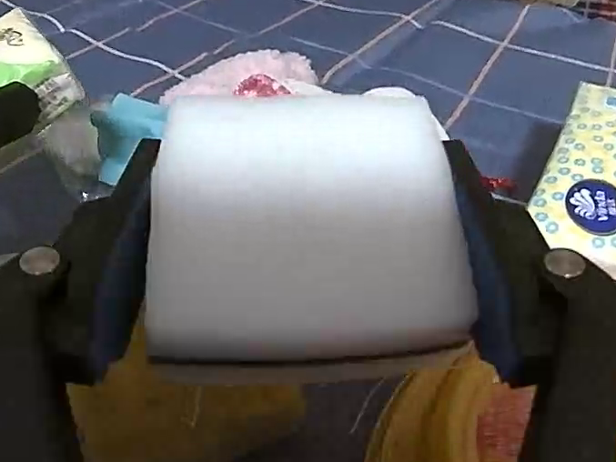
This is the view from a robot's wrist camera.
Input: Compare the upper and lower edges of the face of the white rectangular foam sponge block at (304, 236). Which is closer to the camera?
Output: Lower.
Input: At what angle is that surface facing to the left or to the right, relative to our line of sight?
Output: 3 degrees right.
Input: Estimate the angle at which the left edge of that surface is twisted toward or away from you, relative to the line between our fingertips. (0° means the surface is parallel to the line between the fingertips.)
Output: 2 degrees toward.
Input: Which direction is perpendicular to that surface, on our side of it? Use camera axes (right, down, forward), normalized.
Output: [0.06, -0.50, -0.87]
